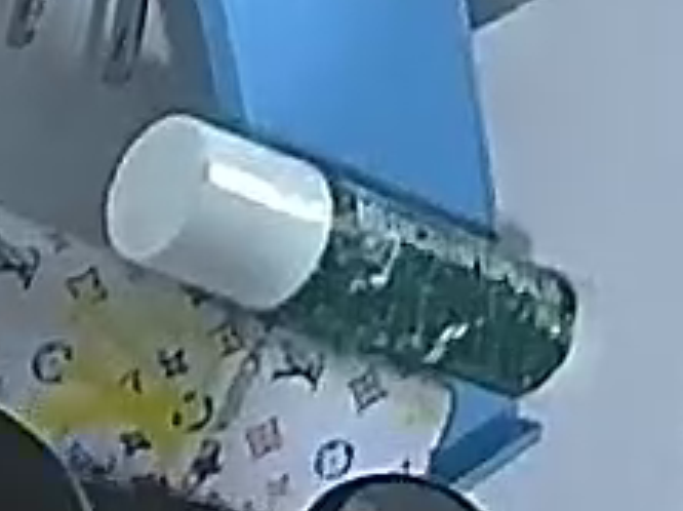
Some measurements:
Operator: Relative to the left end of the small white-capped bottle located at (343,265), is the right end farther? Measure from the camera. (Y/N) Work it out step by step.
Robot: Ends: right (571,352); left (113,174)
Axis, left to right (right, down, forward): x=0.74, y=0.31, z=0.60
Result: Y
